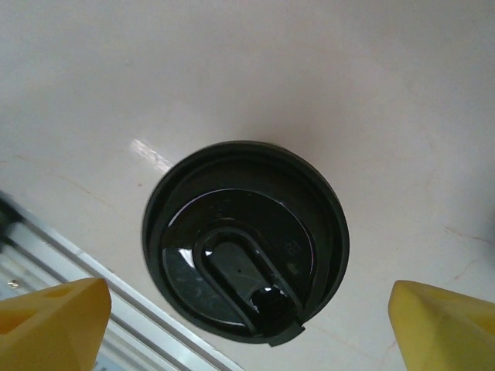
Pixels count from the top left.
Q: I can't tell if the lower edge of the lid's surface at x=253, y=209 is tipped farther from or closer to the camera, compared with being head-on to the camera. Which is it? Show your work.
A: Normal (right, down, forward): [-0.13, 0.18, -0.98]
Result: Farther from the camera.
